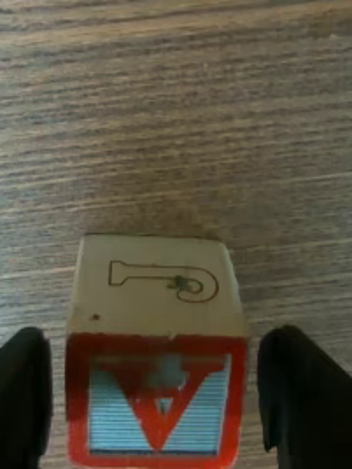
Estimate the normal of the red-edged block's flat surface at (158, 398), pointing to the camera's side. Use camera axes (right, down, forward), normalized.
[0.07, 0.40, -0.91]
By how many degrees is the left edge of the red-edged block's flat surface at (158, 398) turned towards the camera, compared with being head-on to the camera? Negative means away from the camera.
3
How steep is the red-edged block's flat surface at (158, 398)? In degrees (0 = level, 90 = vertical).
5°
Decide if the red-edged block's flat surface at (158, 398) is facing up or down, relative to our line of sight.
down
